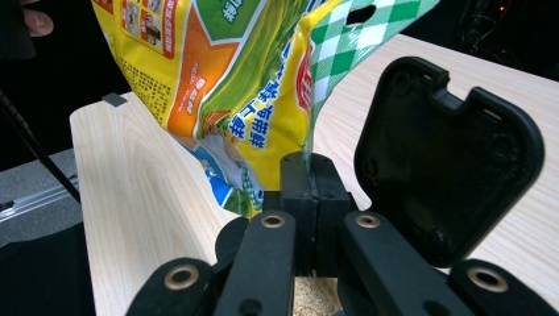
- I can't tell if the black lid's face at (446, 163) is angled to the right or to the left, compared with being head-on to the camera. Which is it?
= Left.
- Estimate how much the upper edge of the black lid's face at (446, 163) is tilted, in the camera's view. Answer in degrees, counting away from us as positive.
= -13
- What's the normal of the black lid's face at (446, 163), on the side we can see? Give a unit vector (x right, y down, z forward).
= [-0.94, 0.16, -0.31]
